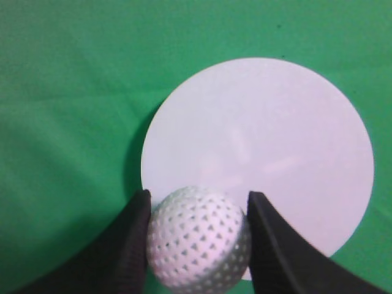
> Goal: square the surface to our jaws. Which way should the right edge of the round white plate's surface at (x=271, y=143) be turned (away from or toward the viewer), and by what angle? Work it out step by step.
Normal (right, down, forward): (-0.18, 0.18, -0.97)
Line between the fingertips: (1.00, 0.01, 0.00)
Result: turn it 10 deg away from the viewer
